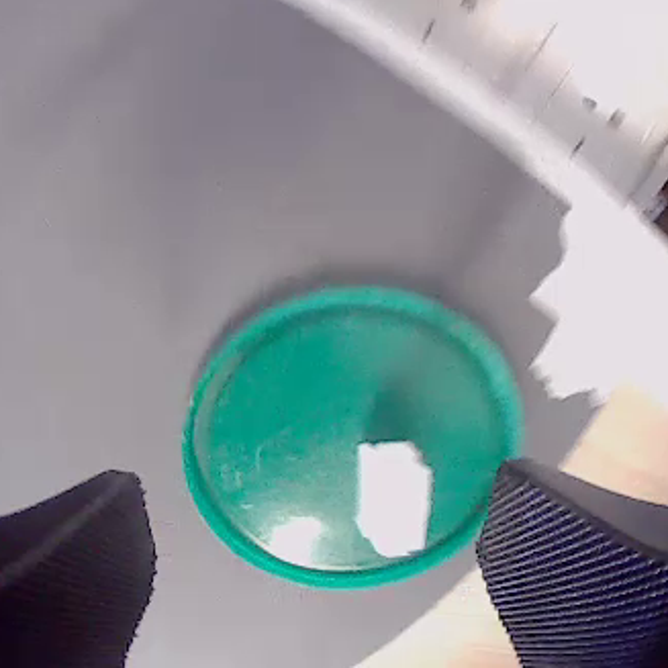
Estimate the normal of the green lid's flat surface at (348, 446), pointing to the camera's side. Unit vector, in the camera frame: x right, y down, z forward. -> [0.08, 0.09, -0.99]
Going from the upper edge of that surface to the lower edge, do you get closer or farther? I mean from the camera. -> farther
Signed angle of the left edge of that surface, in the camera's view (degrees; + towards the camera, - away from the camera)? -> 6
